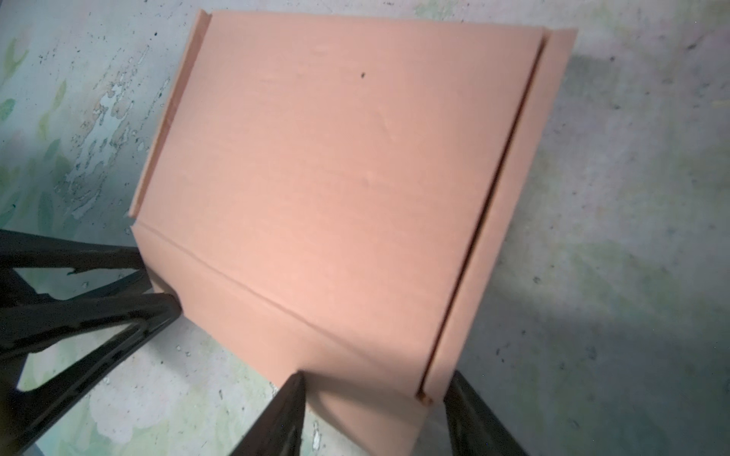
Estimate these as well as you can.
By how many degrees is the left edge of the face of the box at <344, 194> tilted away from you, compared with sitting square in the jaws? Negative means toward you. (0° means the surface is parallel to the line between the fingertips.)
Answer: 21
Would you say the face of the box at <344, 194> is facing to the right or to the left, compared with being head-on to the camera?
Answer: left
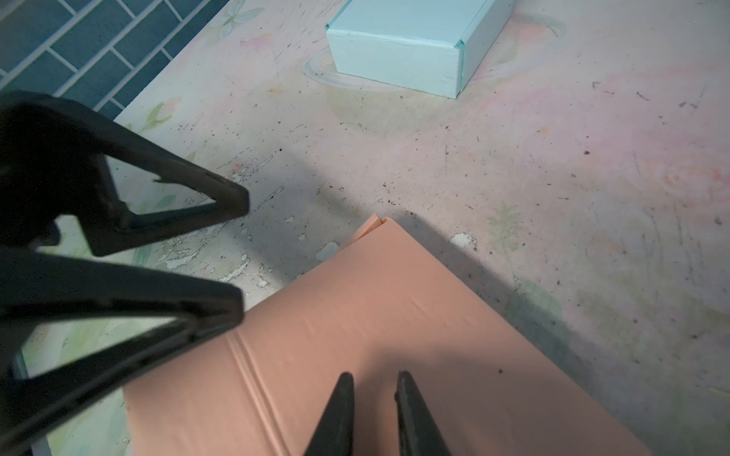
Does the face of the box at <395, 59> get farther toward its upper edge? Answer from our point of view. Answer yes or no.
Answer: no
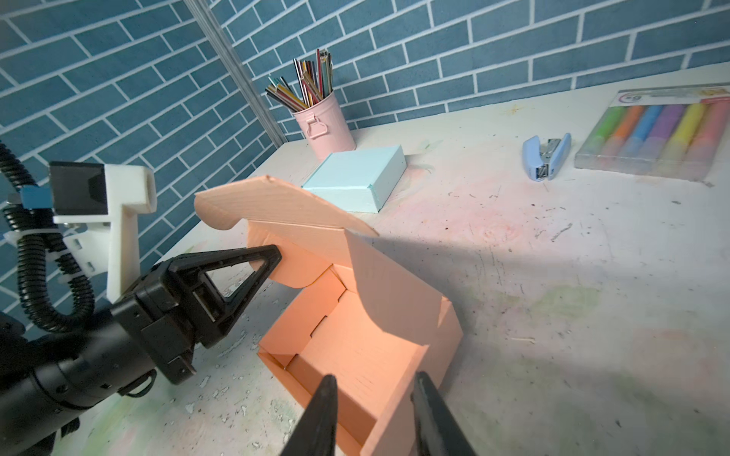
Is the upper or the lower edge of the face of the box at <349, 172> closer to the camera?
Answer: lower
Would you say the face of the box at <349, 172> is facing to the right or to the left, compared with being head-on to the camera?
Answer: left
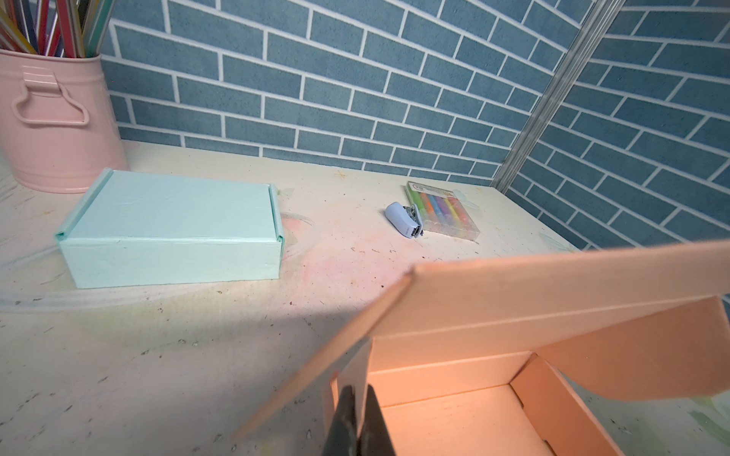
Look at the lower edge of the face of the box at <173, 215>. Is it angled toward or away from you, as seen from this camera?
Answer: toward
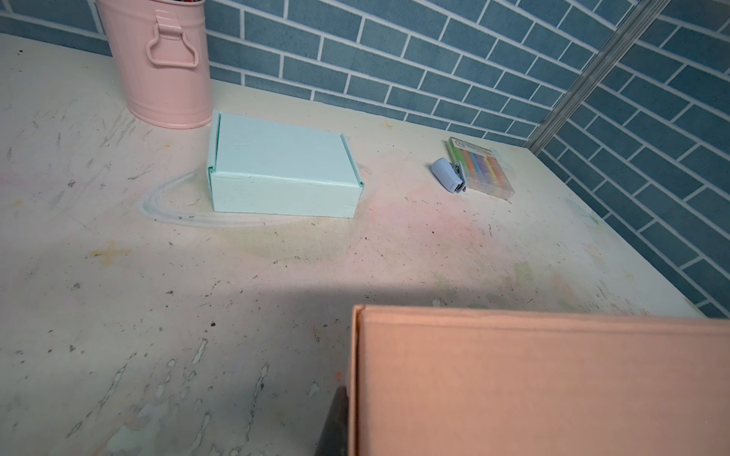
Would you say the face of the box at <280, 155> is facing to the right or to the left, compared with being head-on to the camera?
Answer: right
